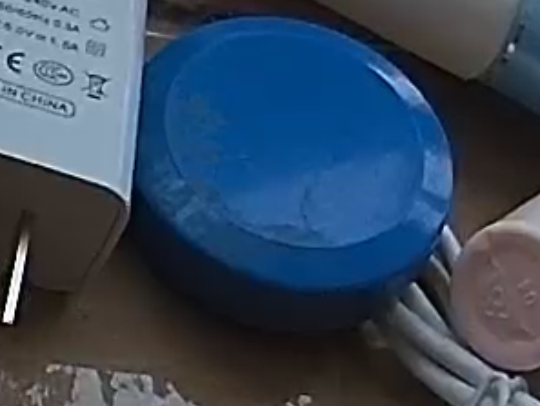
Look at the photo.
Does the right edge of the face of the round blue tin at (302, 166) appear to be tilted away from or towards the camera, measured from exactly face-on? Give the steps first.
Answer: Normal (right, down, forward): x=0.26, y=-0.56, z=-0.78
Result: away from the camera
